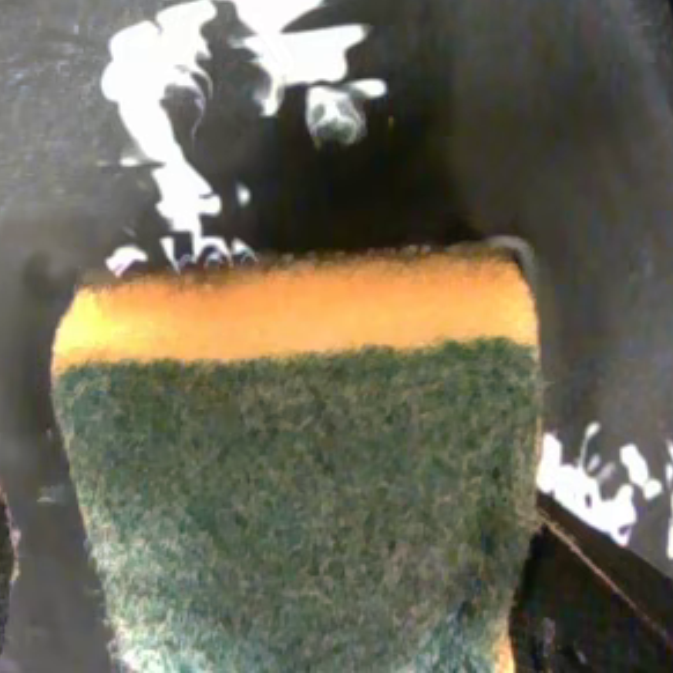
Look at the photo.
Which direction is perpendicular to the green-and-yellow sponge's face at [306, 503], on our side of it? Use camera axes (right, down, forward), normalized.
[0.03, 0.30, -0.95]
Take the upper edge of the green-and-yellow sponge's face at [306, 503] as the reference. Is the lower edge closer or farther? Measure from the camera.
farther
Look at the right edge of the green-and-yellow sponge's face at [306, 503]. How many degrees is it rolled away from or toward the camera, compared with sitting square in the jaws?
toward the camera by 4°
